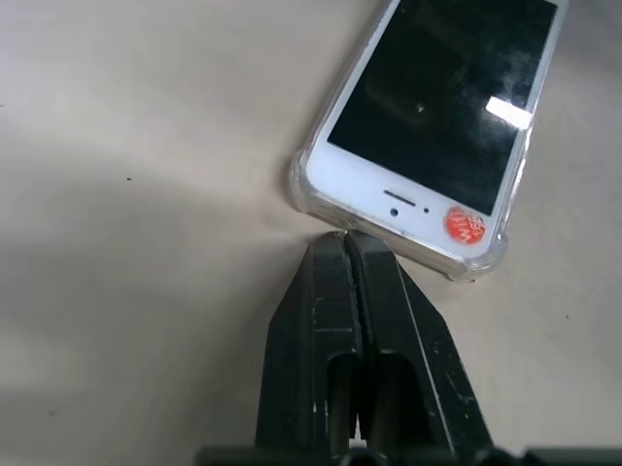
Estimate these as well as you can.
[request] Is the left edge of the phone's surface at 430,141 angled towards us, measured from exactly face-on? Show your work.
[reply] Normal (right, down, forward): x=0.12, y=-0.32, z=-0.94
Result: Yep.
